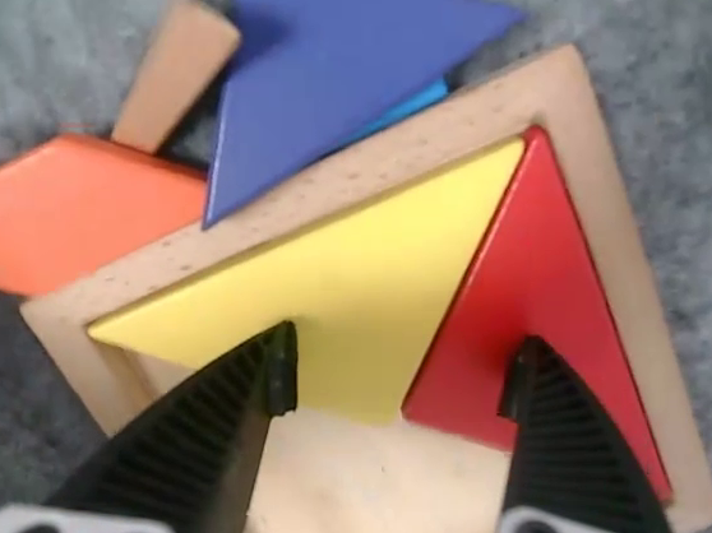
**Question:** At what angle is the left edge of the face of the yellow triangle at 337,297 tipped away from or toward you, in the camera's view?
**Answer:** 3 degrees toward

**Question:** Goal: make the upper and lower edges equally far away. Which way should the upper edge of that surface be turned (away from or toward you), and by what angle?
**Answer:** turn it 35 degrees away from me

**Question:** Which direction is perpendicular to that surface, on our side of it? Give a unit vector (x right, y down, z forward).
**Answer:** [0.07, 0.52, -0.85]

